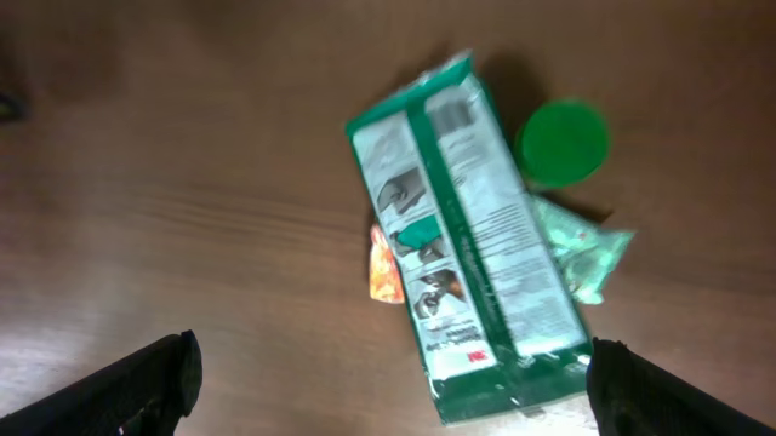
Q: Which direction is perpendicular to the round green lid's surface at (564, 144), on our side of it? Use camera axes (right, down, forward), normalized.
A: (-0.12, 0.00, -0.99)
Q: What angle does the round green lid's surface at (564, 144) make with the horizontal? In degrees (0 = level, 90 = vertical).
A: 2°
